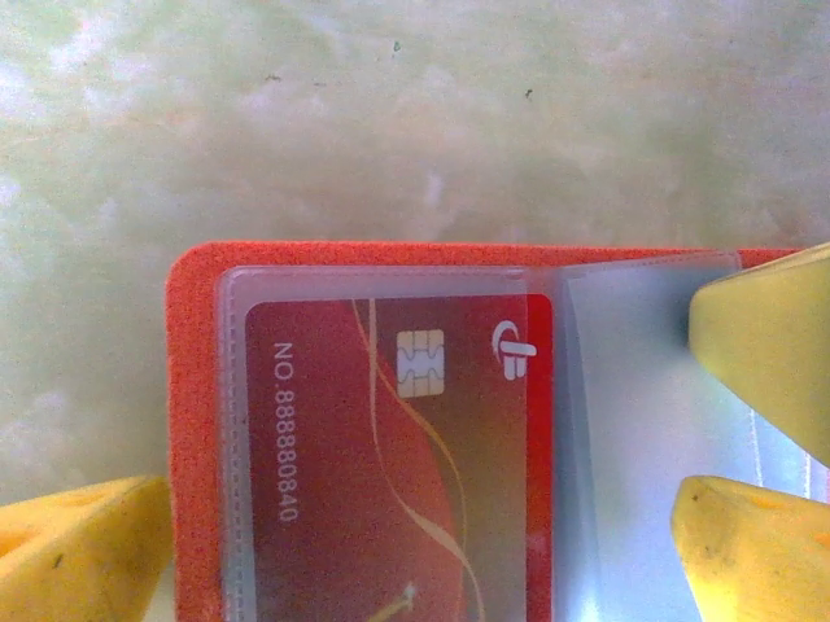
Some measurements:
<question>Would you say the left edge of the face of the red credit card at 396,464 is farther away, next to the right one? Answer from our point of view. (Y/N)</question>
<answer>N</answer>
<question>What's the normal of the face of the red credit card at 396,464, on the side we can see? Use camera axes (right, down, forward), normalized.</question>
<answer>(0.32, 0.07, -0.95)</answer>
